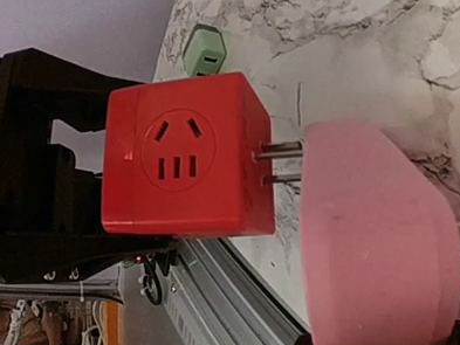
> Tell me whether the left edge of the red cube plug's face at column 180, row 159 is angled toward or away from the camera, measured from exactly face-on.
Away.
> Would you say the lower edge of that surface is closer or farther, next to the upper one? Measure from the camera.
Closer.
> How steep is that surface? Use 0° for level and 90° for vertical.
46 deg.
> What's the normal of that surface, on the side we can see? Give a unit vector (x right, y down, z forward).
(-0.30, -0.17, -0.94)
